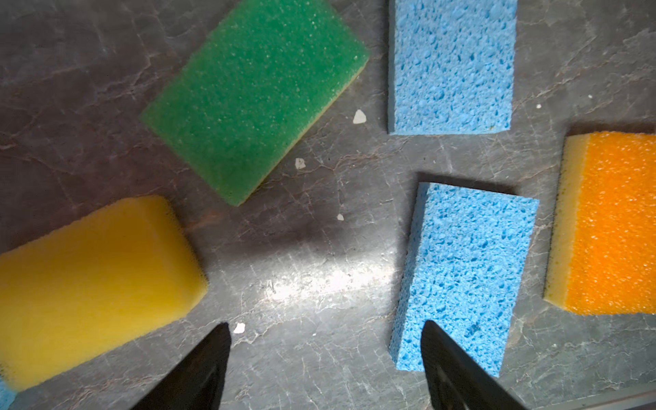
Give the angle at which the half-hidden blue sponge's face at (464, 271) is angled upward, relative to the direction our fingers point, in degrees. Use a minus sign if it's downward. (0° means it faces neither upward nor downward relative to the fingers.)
20
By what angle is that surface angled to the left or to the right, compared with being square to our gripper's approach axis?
to the right by 3 degrees
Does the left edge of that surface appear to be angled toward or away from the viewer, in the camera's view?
toward the viewer
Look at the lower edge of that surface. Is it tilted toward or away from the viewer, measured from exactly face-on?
away from the viewer
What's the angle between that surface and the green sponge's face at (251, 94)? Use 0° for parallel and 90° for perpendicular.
1 degree
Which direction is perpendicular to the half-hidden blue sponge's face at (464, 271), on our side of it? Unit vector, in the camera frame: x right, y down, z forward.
(0.08, 0.12, -0.99)
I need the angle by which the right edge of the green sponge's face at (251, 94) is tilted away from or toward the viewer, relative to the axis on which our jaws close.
away from the viewer by 4 degrees
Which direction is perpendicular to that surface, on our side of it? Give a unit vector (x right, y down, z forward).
(0.09, 0.11, -0.99)
